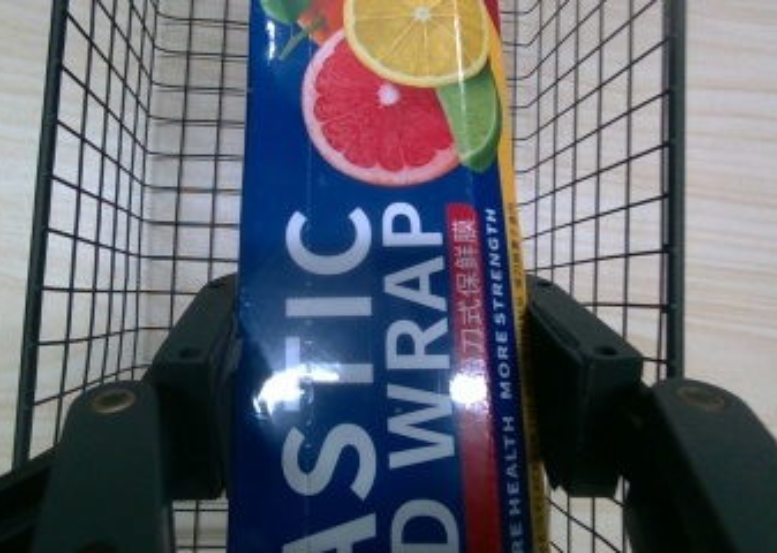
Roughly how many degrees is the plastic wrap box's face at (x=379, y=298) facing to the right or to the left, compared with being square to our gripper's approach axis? 0°
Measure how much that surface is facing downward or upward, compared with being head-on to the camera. upward by 8°
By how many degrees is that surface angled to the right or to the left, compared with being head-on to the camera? to the right by 6°
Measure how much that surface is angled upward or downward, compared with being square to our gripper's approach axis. upward by 28°
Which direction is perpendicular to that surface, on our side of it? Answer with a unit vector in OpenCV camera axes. [0.12, -0.19, -0.97]
